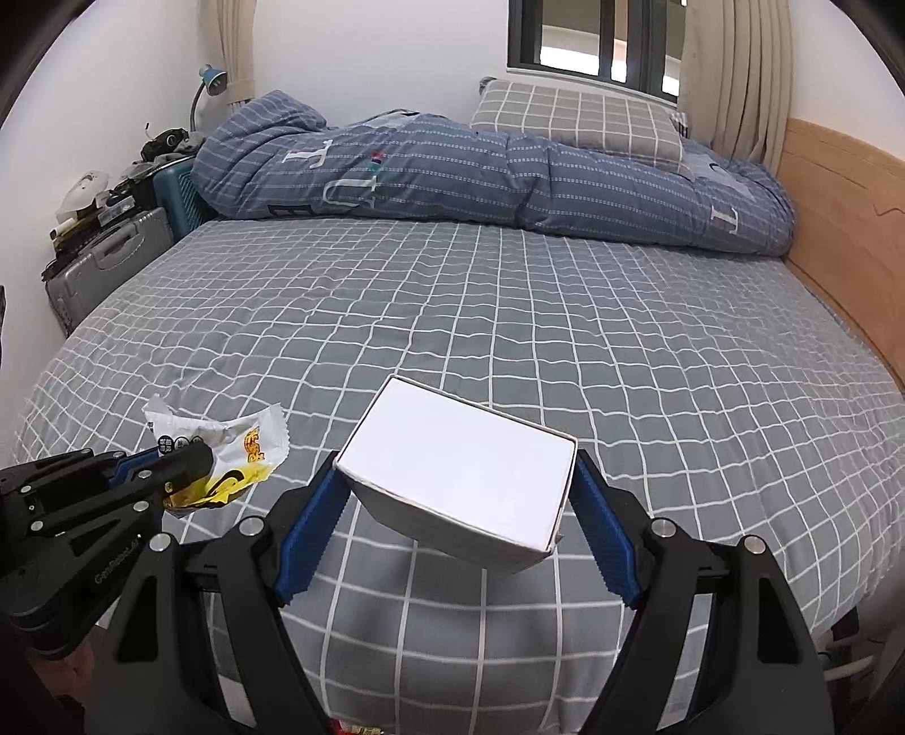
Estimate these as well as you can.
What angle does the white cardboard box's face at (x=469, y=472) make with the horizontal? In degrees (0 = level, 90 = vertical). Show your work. Normal (right, down, forward): [0.00, -0.64, -0.77]
Up: [0.03, -0.77, -0.64]
Result: 11°.
